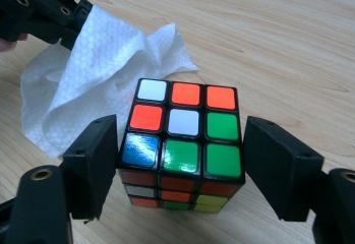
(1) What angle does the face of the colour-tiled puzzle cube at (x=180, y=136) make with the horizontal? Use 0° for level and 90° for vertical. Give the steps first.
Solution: Normal (right, down, forward): x=0.07, y=-0.54, z=-0.84
Up: x=0.07, y=-0.57, z=-0.82
Result: 2°.
